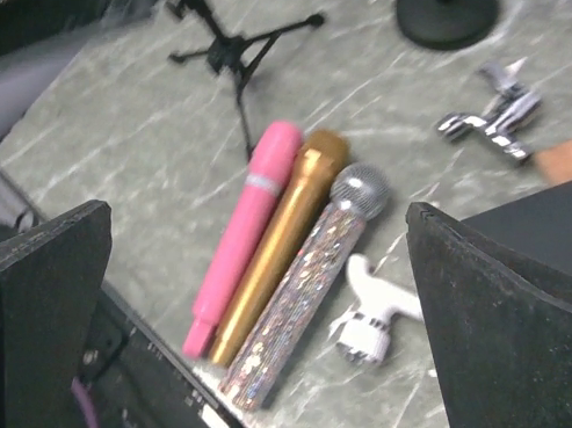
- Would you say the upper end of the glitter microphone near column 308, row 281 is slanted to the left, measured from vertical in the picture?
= No
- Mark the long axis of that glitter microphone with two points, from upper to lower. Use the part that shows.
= column 374, row 167 and column 235, row 405
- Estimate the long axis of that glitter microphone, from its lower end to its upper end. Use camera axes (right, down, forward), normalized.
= x=0.52, y=-0.85, z=0.08
